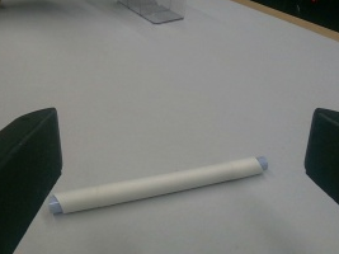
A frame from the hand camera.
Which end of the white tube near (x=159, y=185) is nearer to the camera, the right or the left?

Left.

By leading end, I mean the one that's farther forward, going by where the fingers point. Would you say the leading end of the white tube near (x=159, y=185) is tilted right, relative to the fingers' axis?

Yes.

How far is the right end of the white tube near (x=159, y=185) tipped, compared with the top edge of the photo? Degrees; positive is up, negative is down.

11

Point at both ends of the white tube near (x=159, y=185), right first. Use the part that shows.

(x=267, y=164) and (x=48, y=206)

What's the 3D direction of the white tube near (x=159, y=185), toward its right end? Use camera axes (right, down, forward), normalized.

x=0.95, y=-0.14, z=0.28

